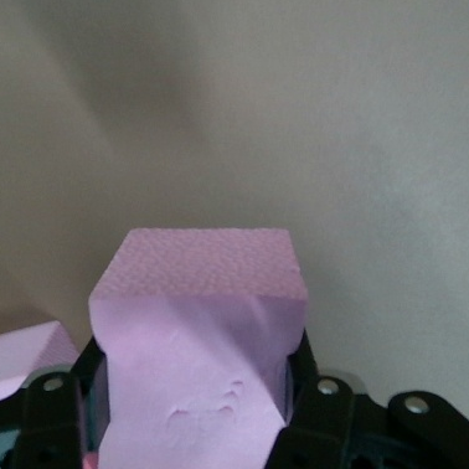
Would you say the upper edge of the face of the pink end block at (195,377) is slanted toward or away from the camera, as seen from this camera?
toward the camera

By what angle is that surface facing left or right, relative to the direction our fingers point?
2 degrees right

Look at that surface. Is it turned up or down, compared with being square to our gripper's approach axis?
down

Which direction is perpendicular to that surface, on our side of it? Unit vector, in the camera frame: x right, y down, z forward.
[0.03, 0.35, -0.94]

